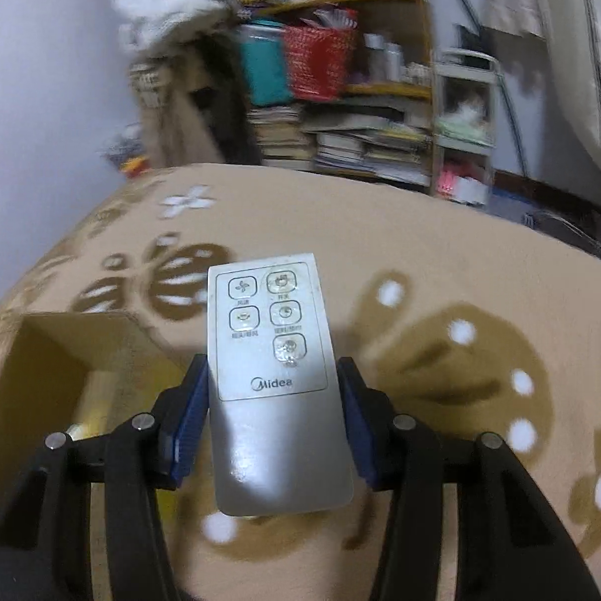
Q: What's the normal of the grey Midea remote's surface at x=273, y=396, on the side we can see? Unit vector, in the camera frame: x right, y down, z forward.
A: (-0.04, -0.43, -0.90)
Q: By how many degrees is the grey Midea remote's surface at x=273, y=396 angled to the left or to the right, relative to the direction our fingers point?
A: 10° to the left
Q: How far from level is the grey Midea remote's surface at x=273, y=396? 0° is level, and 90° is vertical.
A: 16°
